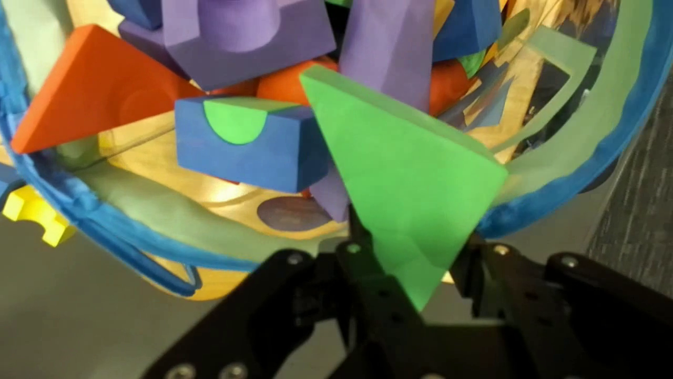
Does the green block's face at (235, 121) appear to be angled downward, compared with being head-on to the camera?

yes

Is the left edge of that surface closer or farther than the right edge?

farther

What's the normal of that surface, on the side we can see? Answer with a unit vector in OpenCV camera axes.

(-0.26, 0.34, -0.90)

